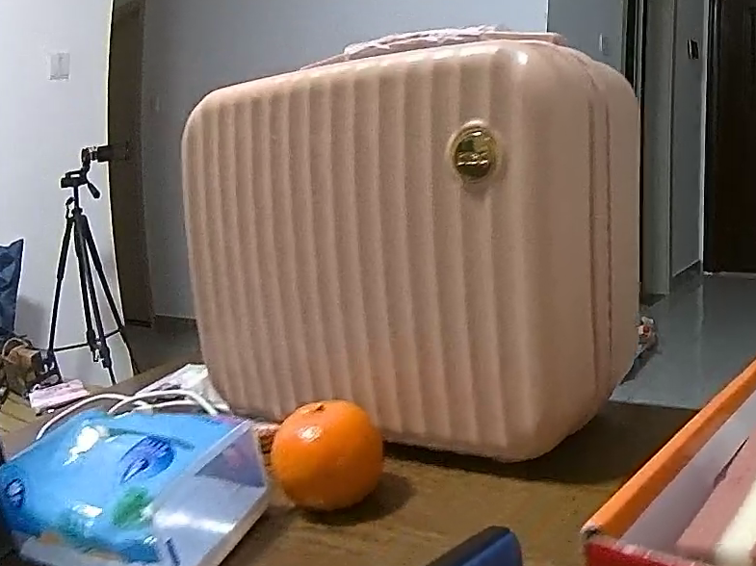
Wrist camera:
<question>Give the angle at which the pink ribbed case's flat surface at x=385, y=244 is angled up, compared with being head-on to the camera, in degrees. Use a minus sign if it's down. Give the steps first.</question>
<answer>Normal (right, down, forward): x=-0.60, y=0.20, z=-0.78
Result: -11</answer>
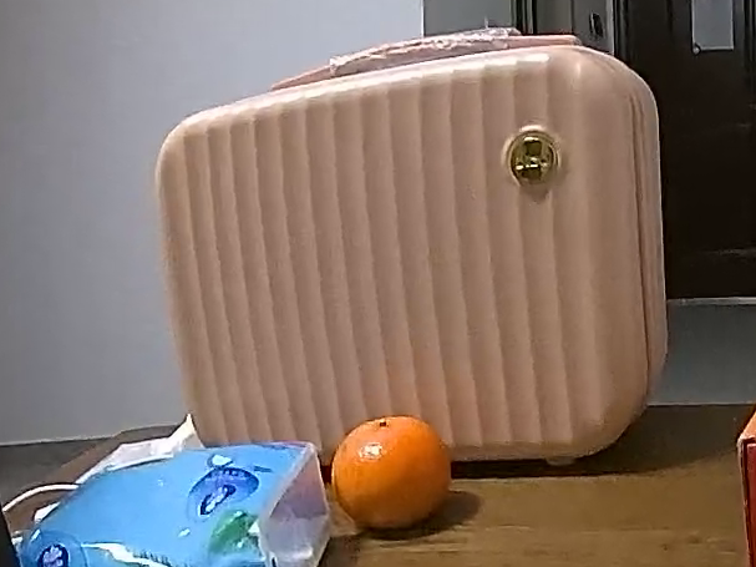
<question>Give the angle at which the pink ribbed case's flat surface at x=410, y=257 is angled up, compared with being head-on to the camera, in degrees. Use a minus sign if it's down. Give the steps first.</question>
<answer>Normal (right, down, forward): x=-0.42, y=0.17, z=-0.89
Result: -9</answer>
